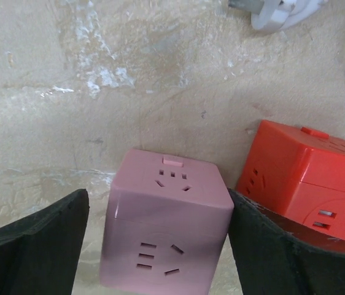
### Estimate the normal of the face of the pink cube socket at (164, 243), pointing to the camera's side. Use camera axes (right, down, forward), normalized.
(0.04, 0.25, -0.97)

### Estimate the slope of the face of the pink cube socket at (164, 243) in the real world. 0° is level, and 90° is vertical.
3 deg

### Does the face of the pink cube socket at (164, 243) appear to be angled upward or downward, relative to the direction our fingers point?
upward

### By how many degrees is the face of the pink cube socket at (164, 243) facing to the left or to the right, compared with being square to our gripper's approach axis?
to the left by 1 deg

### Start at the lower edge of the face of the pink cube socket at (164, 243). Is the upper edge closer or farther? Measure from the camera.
closer

